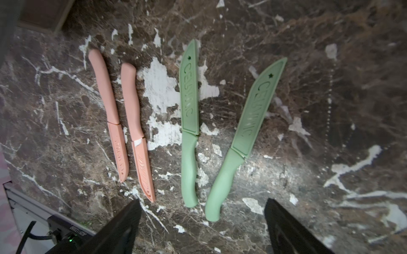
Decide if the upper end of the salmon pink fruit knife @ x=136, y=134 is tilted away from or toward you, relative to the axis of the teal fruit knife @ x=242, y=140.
Away.
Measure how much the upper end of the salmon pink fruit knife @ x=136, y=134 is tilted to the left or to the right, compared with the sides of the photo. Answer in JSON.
{"direction": "left", "degrees": 10}
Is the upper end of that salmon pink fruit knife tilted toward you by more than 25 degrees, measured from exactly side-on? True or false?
False.
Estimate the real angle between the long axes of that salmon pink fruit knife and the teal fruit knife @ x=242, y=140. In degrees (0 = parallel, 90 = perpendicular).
24 degrees.
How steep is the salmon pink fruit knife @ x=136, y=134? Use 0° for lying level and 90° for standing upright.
1 degree.
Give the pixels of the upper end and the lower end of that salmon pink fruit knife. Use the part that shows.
x=123, y=63 and x=149, y=203
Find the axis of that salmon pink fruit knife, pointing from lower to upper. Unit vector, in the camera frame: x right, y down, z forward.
(-0.08, -0.97, -0.23)
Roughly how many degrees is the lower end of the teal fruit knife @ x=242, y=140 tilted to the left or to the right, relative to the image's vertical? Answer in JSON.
{"direction": "left", "degrees": 24}
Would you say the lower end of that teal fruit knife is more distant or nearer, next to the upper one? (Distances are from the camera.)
More distant.
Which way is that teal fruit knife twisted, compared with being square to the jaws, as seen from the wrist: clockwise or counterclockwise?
CW.
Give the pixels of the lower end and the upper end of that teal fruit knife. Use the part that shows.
x=207, y=220 and x=279, y=55
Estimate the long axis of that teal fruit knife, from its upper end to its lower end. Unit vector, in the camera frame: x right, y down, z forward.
(-0.33, 0.90, 0.30)
